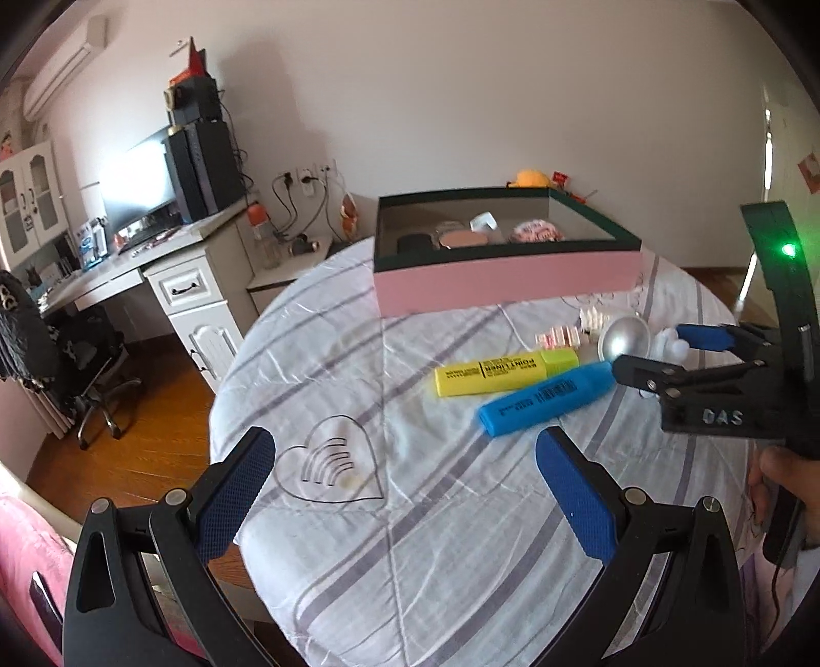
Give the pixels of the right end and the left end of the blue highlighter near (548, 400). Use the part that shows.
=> (613, 371) and (481, 425)
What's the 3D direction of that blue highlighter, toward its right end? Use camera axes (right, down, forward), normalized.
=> x=0.96, y=-0.25, z=0.13
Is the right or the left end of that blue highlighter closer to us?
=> the left end
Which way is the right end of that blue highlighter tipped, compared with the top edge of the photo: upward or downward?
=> upward
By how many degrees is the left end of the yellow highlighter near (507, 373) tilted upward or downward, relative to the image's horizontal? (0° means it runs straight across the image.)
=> 12° downward
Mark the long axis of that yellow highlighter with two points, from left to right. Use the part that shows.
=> (436, 386) and (577, 357)
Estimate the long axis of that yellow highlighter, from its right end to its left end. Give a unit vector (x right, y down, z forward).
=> x=-0.98, y=0.17, z=0.02
